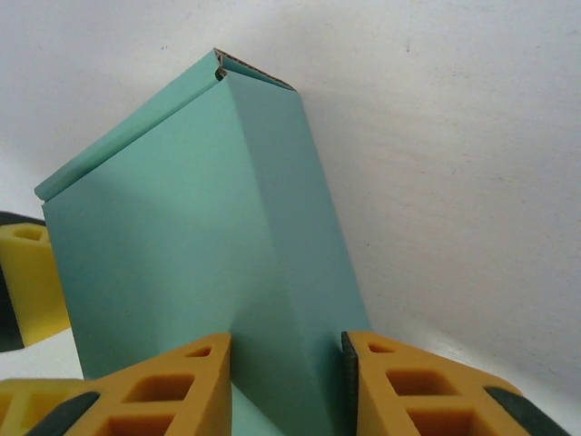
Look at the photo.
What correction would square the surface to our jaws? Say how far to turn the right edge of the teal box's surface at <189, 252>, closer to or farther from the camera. turn it 30 deg farther from the camera
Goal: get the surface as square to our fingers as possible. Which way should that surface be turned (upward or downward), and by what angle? turn it 22 deg downward
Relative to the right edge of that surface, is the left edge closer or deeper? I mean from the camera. deeper
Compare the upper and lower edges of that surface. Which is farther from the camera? the lower edge
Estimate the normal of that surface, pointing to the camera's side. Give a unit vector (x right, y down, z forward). (-0.51, 0.07, -0.86)
